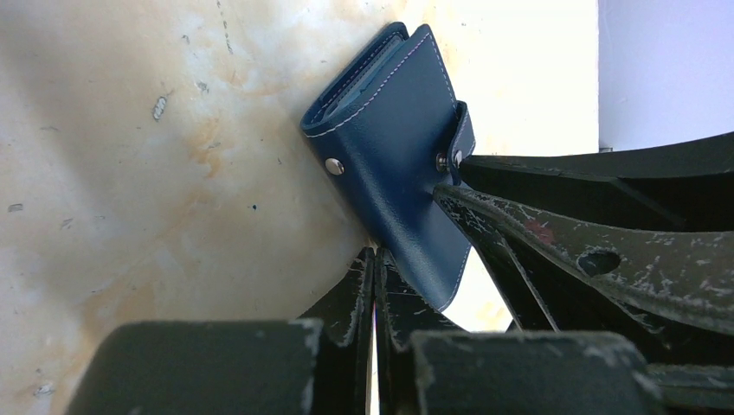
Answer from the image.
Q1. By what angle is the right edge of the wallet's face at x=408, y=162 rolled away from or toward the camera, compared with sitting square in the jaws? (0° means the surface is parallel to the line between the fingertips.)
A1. 49° away

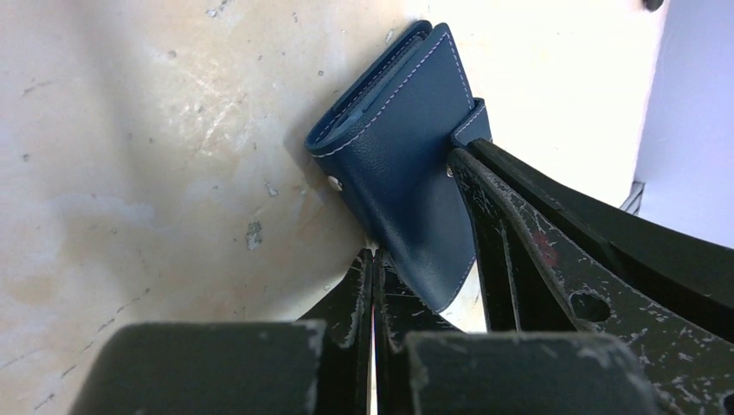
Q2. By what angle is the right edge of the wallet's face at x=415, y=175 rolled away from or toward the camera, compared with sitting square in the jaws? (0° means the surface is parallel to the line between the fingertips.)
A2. 44° away

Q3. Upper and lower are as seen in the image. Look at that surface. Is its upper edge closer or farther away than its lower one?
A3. closer

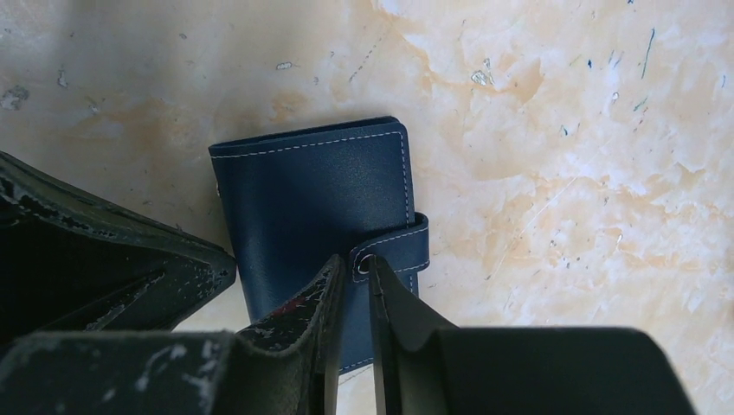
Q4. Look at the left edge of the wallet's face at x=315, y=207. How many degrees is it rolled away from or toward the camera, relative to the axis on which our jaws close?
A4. 18° toward

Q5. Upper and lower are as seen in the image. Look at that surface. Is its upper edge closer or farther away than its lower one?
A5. closer

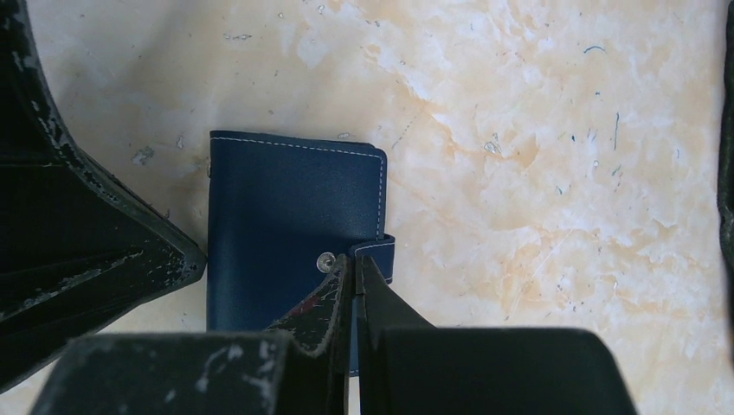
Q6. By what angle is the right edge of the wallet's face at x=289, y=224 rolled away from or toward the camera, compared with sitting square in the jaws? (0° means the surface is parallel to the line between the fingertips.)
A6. 14° away

